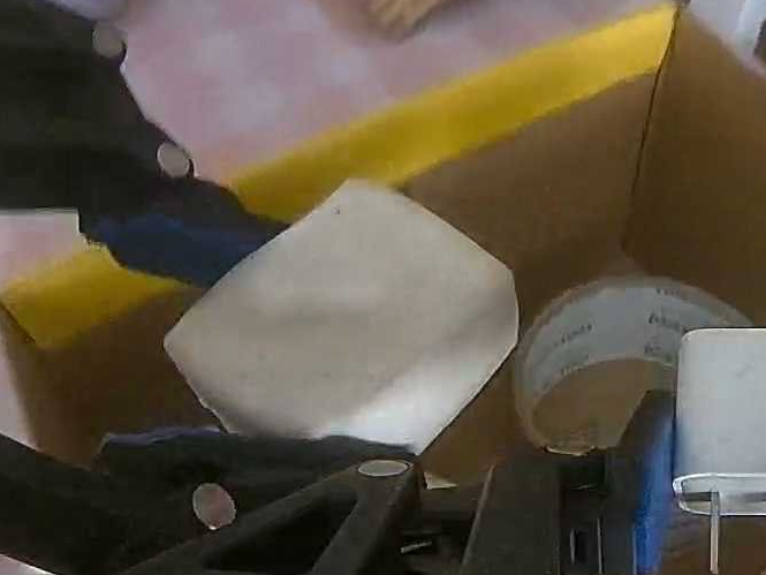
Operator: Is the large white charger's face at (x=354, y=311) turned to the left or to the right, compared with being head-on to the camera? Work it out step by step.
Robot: Normal (right, down, forward): [-0.14, -0.45, -0.88]
Result: To the left.
